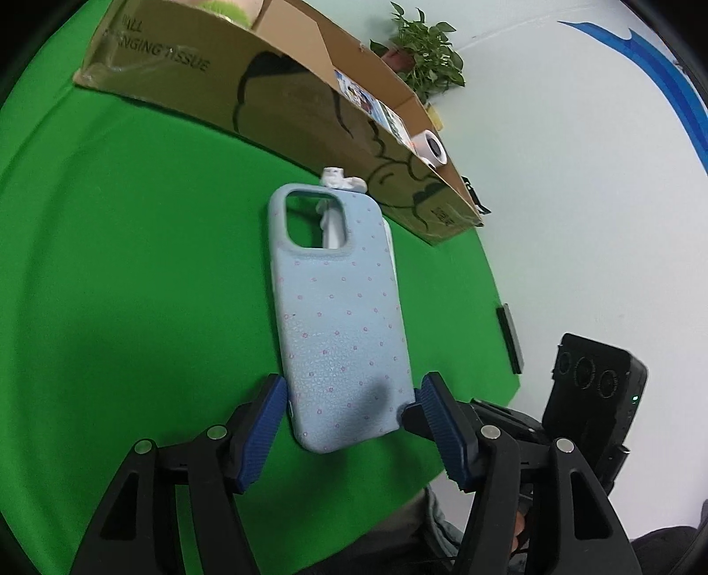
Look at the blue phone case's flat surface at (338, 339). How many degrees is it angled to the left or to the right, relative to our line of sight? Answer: 29° right
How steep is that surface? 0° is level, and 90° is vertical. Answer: 16°
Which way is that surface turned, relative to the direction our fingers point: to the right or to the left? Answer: right
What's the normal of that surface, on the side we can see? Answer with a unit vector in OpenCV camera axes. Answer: x=0.53, y=-0.28, z=-0.80
